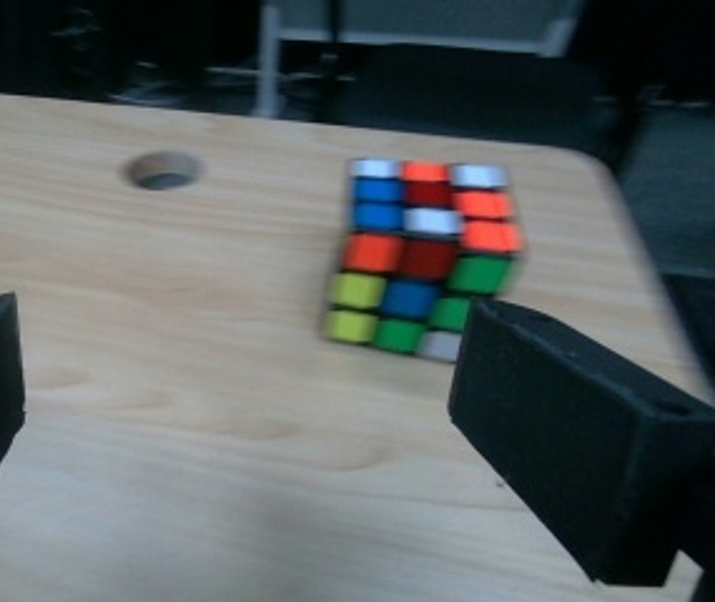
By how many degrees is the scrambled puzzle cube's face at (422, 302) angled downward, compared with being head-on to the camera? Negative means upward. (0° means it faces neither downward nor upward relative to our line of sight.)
41

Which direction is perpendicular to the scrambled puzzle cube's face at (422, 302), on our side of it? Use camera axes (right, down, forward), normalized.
x=-0.08, y=0.65, z=-0.75

